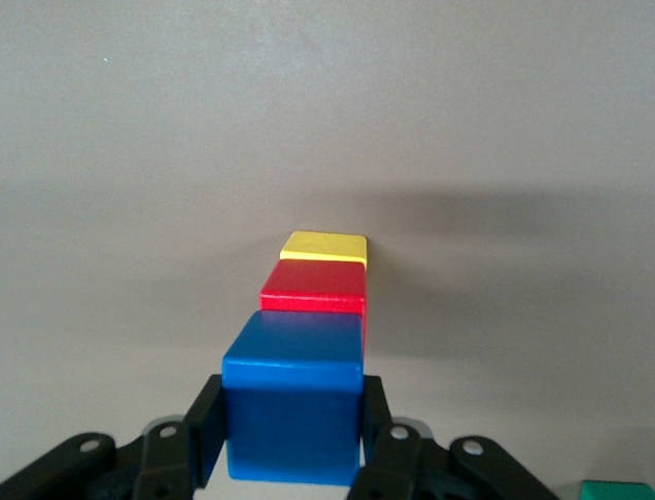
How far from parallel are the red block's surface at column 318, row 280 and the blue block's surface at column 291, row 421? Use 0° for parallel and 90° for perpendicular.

81°.

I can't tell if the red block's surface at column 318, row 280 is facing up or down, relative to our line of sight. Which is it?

Up.

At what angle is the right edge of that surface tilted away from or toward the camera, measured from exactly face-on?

5° away from the camera.

